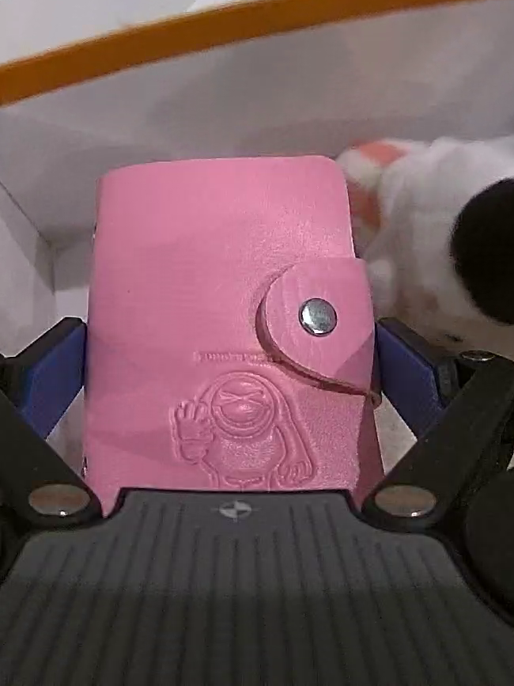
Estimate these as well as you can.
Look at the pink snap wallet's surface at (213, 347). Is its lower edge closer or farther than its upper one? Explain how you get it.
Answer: Normal (right, down, forward): [-0.04, -0.27, -0.96]
Result: closer
